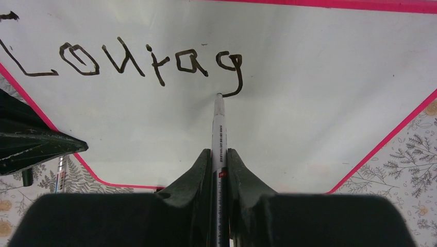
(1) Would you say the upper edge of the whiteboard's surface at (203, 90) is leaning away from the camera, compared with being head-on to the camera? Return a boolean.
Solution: False
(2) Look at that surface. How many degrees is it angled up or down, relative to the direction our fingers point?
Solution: 0°
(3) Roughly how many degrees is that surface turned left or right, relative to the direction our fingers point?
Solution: 2° left
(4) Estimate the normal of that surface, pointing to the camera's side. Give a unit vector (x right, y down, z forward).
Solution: (-0.04, 0.76, -0.64)
